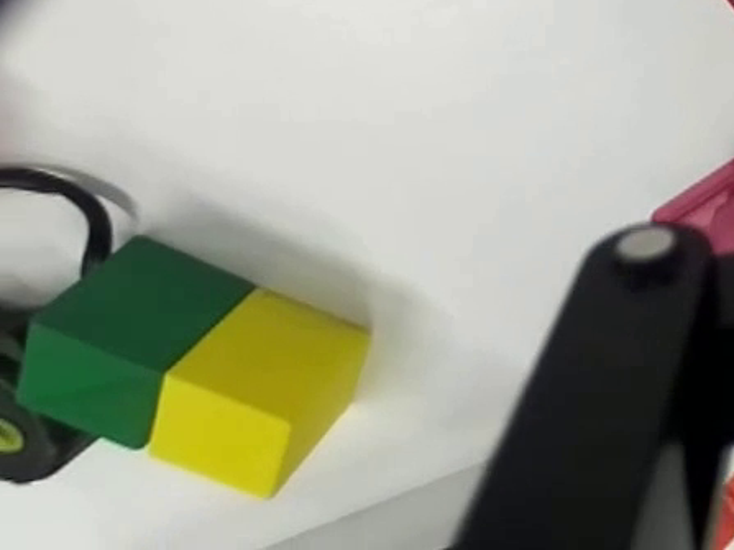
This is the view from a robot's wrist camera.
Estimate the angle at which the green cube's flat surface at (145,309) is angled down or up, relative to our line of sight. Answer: Up by 36 deg.
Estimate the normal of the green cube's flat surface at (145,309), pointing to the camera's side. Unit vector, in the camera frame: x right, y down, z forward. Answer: x=0.07, y=-0.60, z=-0.80
